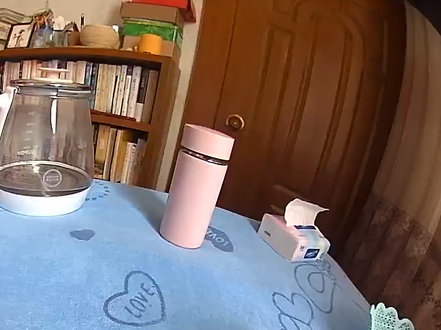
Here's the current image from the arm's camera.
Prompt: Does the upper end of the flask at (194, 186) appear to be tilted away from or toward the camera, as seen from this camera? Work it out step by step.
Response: Ends: upper (207, 127); lower (178, 246)
Axis, lower to upper (right, down, forward): (0.27, -0.95, -0.17)
Result: Toward

